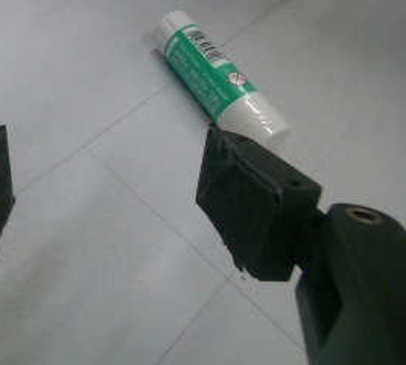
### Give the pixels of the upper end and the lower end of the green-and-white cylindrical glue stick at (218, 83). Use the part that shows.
(159, 23) and (278, 145)

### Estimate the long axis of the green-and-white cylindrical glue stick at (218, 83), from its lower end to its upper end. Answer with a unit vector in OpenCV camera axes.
[-0.58, -0.78, 0.24]

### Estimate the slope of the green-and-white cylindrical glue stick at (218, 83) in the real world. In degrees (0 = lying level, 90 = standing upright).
2°

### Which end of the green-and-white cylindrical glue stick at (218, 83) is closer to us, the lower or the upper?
Lower

